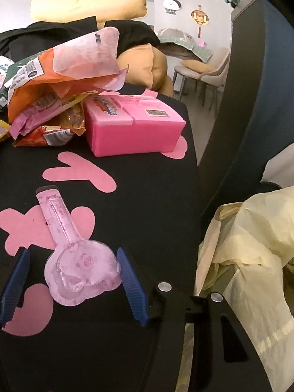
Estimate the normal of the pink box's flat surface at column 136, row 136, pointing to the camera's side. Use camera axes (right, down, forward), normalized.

x=0.42, y=0.76, z=-0.49

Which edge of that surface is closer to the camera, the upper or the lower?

The upper edge

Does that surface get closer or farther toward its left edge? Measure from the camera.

Closer

